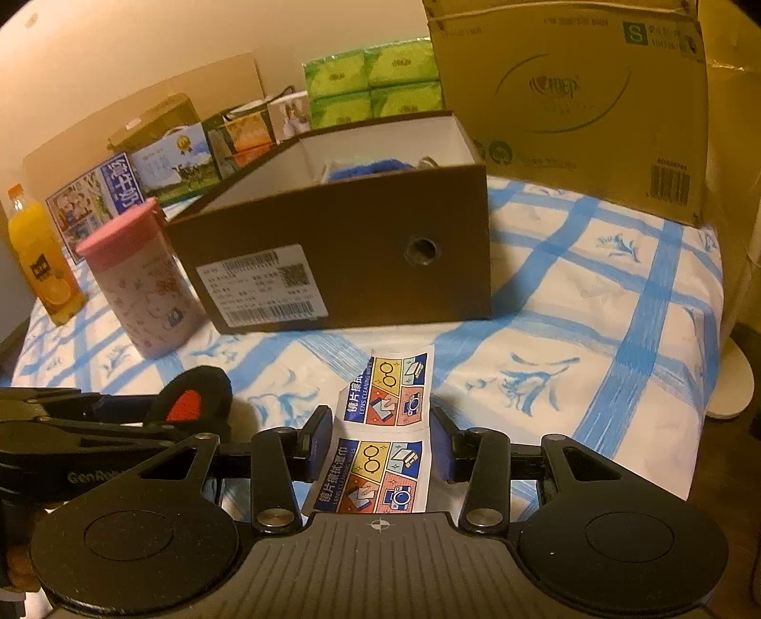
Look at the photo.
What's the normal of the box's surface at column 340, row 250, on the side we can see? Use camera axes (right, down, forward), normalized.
x=-0.12, y=0.61, z=-0.78
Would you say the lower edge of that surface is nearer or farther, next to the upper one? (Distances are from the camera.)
farther
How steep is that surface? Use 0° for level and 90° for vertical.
89°
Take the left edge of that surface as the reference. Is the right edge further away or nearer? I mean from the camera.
nearer
